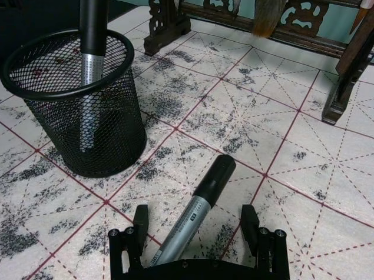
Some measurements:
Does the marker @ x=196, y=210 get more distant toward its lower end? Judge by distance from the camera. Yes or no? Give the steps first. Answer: Ends: lower x=158, y=272; upper x=230, y=156
Axis, upper to lower (right, down, forward): (-0.53, 0.68, -0.50)
Result: no
